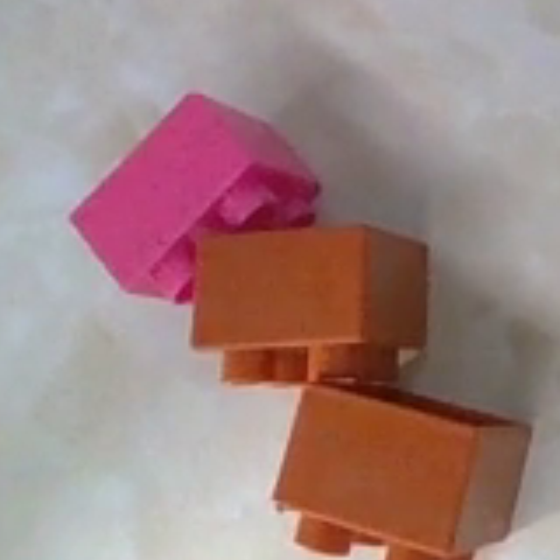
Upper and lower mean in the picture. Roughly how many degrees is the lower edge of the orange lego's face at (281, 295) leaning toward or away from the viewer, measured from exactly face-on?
Toward the viewer by 5 degrees.
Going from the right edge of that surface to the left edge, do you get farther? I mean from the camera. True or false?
True.
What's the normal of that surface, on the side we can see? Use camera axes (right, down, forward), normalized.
x=-0.44, y=-0.09, z=-0.89
